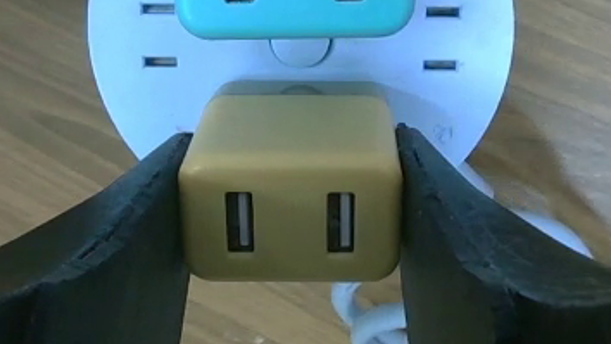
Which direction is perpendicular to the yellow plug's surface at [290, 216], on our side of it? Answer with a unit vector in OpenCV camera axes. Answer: (-0.02, 0.45, -0.89)
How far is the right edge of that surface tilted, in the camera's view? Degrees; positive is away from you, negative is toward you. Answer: -3
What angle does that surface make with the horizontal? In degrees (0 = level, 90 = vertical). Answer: 11°
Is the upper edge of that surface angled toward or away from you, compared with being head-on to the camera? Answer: Toward
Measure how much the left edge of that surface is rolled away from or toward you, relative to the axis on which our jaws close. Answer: 0°
